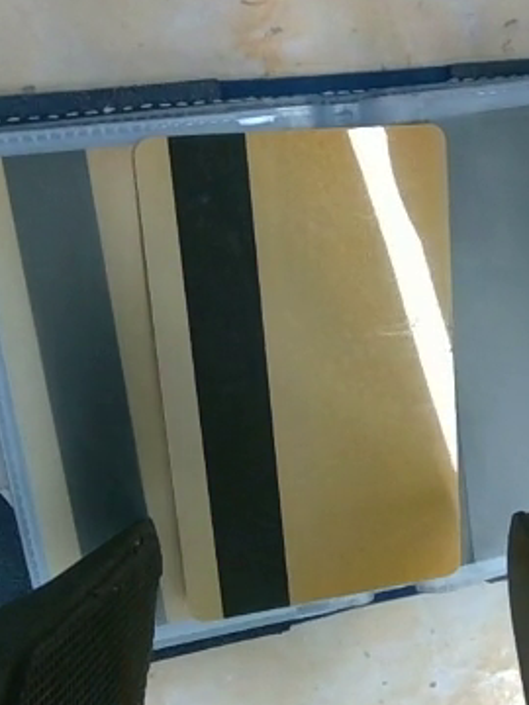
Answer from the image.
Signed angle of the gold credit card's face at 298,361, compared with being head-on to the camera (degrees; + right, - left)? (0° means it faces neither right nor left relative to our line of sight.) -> 13
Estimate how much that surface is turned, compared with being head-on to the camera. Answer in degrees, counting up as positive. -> -9
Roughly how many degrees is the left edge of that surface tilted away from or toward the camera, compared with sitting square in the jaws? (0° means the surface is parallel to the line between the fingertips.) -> toward the camera by 15°
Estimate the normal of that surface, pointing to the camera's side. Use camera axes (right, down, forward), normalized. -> x=0.18, y=0.14, z=-0.97
